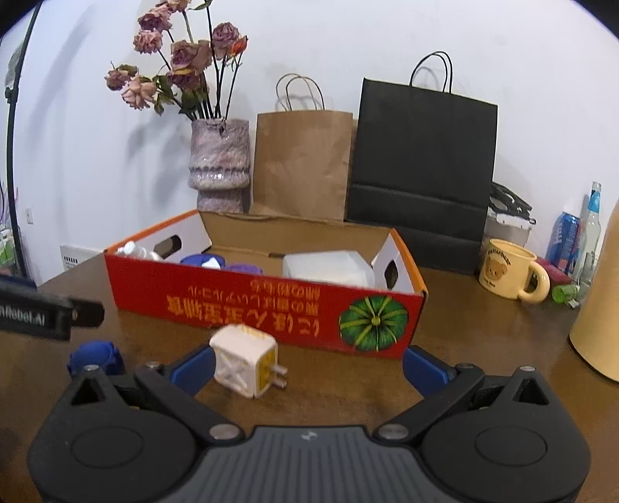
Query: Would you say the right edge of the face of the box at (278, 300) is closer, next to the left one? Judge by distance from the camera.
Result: Yes
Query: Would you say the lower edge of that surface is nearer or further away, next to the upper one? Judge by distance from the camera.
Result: Further away
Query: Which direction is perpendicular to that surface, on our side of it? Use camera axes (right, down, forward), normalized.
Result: x=-0.15, y=0.36, z=-0.92
